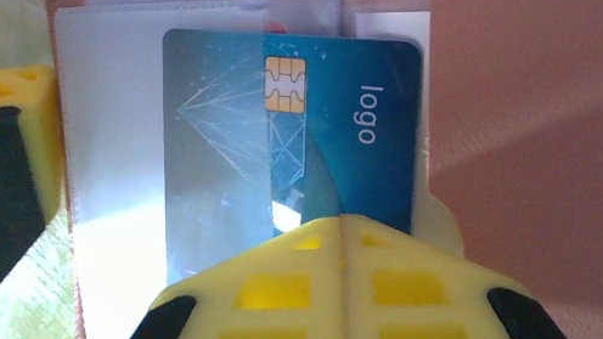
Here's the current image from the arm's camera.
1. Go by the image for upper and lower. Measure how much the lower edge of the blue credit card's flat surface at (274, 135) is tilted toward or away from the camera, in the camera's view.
Away by 17°
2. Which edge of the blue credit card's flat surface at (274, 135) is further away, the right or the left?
Left
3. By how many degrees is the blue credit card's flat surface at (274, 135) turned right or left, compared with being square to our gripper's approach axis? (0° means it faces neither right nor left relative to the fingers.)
Left by 21°
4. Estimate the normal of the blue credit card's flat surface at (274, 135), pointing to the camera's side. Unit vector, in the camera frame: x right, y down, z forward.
x=-0.40, y=0.33, z=-0.85
